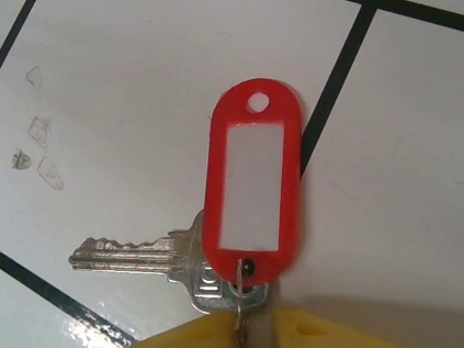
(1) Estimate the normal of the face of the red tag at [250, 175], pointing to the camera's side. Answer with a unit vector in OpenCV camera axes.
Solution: x=-0.28, y=-0.27, z=-0.92
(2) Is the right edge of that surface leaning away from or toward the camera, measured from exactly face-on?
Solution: Toward the camera
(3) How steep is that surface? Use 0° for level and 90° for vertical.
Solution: 4°
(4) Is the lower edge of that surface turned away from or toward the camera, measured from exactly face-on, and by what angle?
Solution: Toward the camera by 16°
